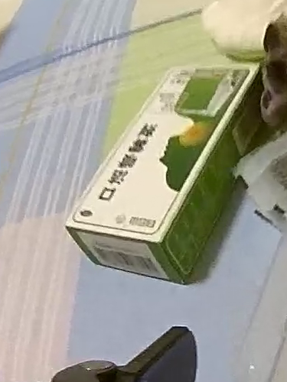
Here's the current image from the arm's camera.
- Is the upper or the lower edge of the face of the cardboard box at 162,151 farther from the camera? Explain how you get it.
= Normal (right, down, forward): x=-0.40, y=-0.65, z=-0.65
Result: the upper edge
